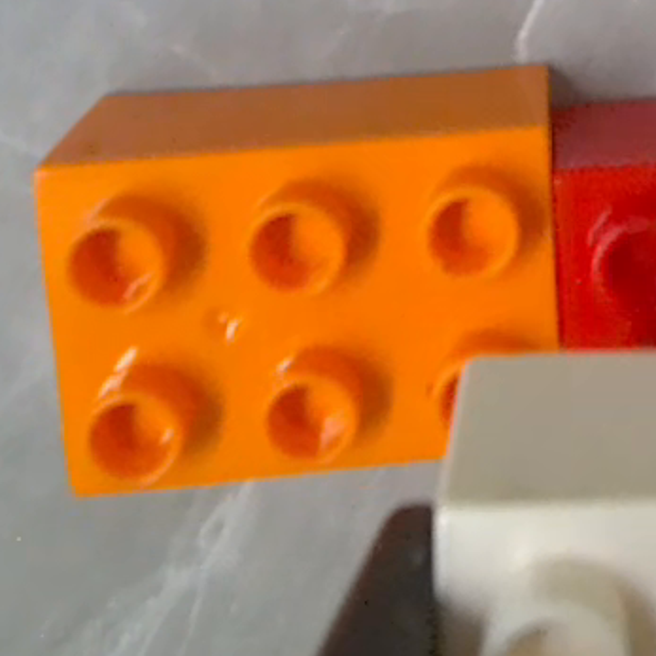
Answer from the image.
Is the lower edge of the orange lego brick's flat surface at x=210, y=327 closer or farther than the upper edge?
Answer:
Farther.
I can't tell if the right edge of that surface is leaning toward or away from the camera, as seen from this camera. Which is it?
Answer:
Toward.
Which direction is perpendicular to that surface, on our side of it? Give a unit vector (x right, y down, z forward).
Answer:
(-0.13, 0.46, -0.88)
